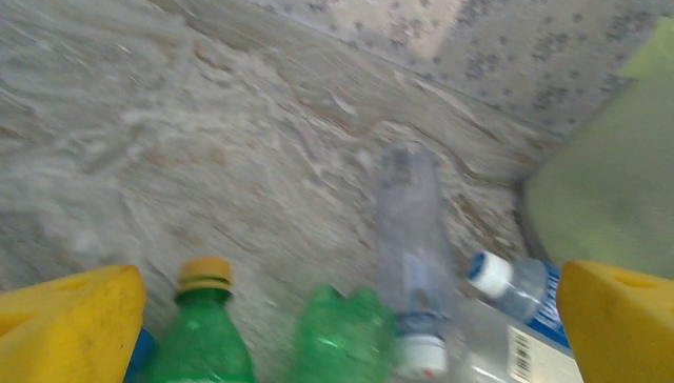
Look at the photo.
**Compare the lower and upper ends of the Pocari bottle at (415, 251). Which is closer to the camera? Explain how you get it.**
Ends: upper (403, 142); lower (428, 378)
Axis, lower to upper (right, down, forward): [0.02, -0.84, 0.54]
Result: lower

